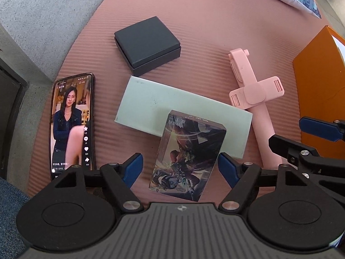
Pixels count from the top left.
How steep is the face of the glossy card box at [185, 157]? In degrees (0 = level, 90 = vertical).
16 degrees
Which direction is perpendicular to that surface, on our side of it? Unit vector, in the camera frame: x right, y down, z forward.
[-0.08, 0.03, -1.00]
